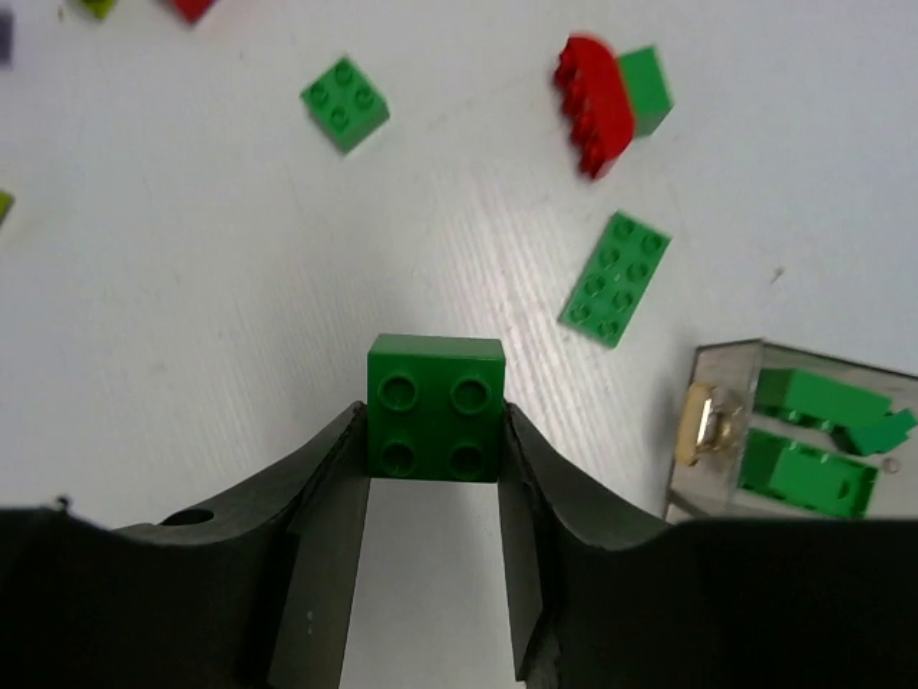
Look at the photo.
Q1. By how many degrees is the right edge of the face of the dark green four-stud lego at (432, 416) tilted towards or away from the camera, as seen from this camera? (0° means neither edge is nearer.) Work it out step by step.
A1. Normal (right, down, forward): x=-0.04, y=0.19, z=-0.98
Result: 5 deg towards the camera

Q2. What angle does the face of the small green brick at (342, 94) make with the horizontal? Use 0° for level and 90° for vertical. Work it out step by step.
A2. Normal (right, down, forward): x=-0.05, y=0.00, z=-1.00
Up: x=-0.02, y=-0.04, z=-1.00
Result: 3 deg

